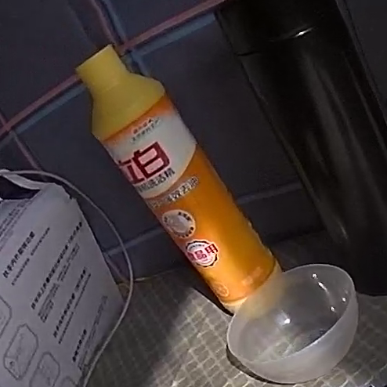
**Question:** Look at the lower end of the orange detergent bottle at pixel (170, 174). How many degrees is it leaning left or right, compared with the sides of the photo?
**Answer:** 34 degrees right.

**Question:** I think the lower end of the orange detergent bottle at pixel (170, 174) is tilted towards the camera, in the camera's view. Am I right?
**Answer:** Nope.

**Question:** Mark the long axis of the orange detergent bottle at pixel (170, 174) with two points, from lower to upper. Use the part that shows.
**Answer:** (253, 294) and (92, 55)

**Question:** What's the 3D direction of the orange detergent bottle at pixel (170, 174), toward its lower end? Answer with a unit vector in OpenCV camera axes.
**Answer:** [0.55, 0.79, 0.28]

